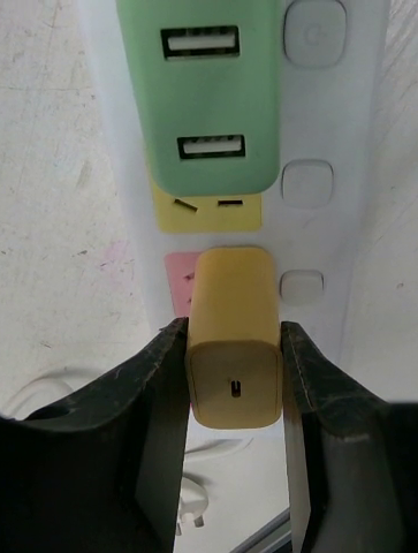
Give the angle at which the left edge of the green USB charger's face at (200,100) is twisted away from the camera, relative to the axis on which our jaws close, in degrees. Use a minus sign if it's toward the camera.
-4
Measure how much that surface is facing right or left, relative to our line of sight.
Left by 2°
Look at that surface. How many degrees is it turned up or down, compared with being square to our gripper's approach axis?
Up by 8°
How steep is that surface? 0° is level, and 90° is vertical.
5°
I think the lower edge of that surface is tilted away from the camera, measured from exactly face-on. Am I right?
Yes
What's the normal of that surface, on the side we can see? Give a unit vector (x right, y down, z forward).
(-0.01, 0.67, -0.74)
